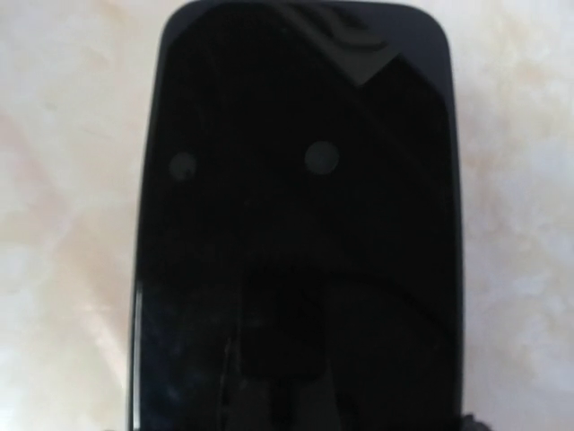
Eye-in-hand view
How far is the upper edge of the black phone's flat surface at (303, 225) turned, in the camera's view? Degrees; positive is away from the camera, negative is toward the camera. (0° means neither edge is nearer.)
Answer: 9
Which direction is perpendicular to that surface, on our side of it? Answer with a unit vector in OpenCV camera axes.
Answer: (-0.03, -0.17, -0.98)
